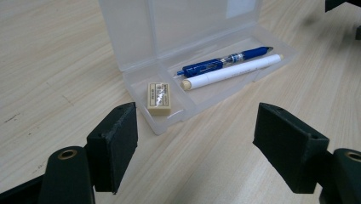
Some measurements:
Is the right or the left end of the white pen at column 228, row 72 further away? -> The right end.
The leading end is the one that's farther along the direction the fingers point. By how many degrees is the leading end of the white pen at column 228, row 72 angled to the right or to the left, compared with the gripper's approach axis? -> To the right by 67°.
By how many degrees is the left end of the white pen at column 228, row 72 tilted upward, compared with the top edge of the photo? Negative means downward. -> -16
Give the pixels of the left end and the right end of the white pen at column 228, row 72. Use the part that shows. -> column 180, row 86 and column 283, row 57
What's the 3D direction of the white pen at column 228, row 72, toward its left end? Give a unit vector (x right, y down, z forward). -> (-0.91, 0.29, -0.31)
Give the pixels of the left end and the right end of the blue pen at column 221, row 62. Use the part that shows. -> column 176, row 75 and column 272, row 47
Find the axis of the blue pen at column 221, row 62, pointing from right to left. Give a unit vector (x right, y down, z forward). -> (-0.89, 0.31, -0.33)
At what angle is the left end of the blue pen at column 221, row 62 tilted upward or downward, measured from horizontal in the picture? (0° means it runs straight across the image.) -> Downward by 16°.
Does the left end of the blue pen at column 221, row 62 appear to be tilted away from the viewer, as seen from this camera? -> No.
